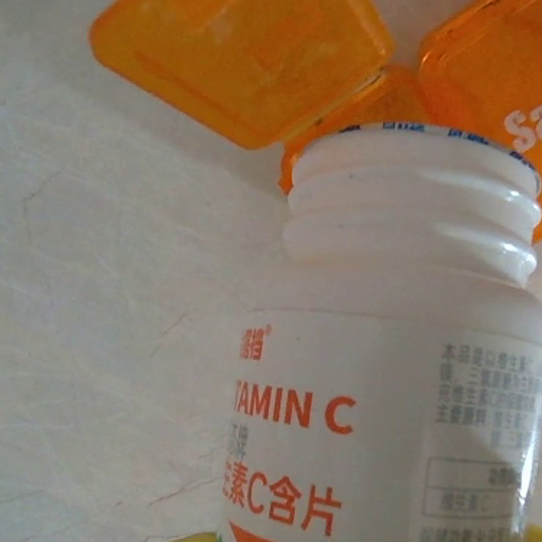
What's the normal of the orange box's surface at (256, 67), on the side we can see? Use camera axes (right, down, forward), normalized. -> (0.38, 0.85, -0.37)
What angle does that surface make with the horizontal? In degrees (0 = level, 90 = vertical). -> 49°.
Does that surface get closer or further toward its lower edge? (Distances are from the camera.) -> Further.
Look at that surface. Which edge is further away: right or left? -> Right.
